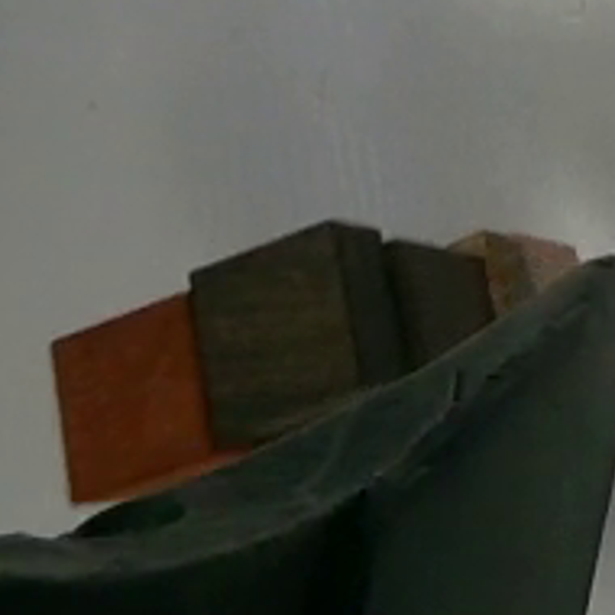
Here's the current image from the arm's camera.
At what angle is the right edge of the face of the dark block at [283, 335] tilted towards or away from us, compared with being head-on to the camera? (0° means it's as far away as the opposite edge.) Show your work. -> Normal (right, down, forward): (-0.64, -0.06, -0.77)
Result: 40° towards
